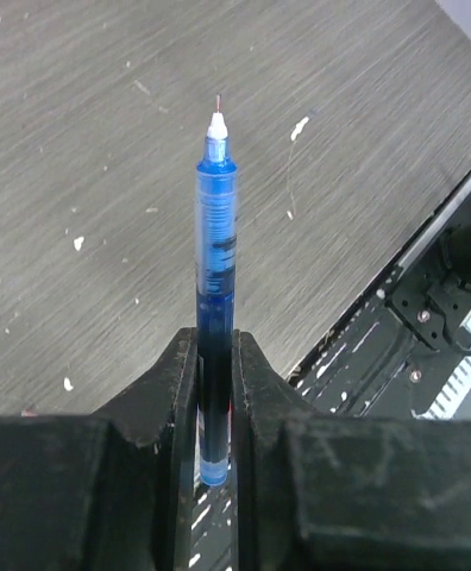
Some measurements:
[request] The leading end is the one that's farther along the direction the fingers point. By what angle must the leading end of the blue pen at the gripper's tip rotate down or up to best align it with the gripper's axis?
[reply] turn it 71 deg down
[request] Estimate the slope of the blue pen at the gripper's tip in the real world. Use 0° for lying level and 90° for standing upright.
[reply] 44 deg
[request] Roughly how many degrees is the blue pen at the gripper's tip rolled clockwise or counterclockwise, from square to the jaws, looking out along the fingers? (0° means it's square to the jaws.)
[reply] 0 deg
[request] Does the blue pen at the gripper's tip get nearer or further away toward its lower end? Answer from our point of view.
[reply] further away
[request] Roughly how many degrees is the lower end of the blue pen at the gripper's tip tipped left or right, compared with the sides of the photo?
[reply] 1 deg left
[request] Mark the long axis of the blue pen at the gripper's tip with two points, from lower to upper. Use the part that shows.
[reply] [212, 484] and [216, 96]
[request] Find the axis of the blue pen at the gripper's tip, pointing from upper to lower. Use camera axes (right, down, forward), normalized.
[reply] x=-0.03, y=0.85, z=0.52
